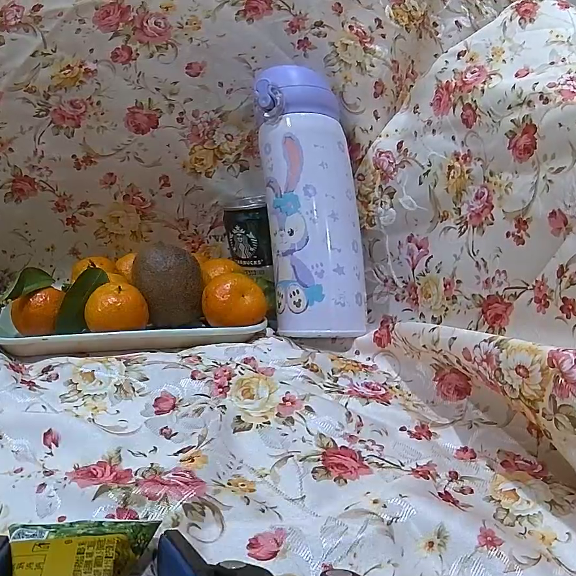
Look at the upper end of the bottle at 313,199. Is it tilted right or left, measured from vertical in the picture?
Left.
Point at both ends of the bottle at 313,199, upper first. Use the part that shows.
285,64 and 326,338
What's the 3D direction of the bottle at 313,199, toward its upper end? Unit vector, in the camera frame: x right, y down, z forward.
[-0.07, -1.00, 0.05]
